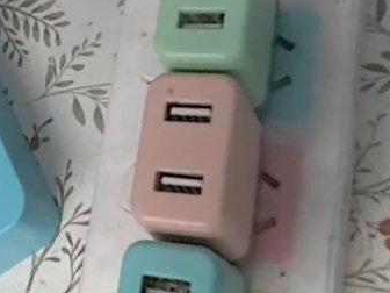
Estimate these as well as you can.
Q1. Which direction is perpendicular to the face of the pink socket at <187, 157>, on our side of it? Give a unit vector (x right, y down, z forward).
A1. [-0.22, -0.29, -0.93]

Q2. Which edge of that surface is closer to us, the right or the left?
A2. right

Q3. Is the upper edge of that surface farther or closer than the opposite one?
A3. farther

